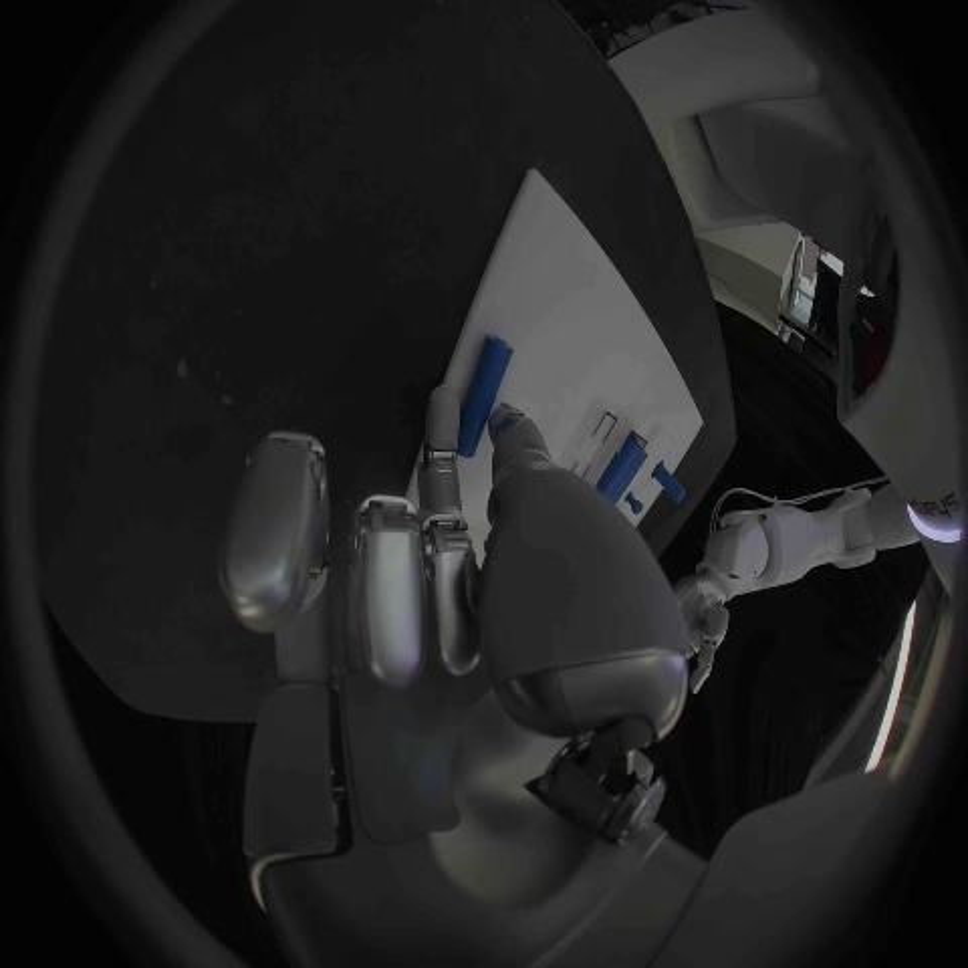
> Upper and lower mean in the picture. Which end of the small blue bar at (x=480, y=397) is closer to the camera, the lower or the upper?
upper
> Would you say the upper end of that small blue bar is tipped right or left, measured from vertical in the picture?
right
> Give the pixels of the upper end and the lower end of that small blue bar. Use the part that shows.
(x=500, y=339) and (x=461, y=455)
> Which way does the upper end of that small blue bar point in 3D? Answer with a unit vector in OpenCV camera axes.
(0.38, -0.80, -0.46)
